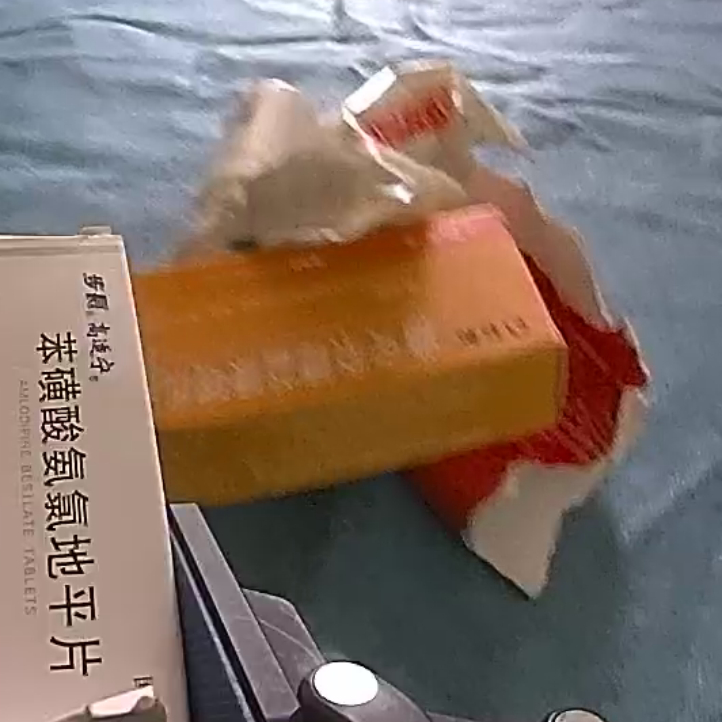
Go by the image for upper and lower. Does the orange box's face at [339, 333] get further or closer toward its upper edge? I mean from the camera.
further
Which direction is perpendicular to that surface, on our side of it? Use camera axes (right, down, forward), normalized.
(-0.08, -0.57, -0.82)
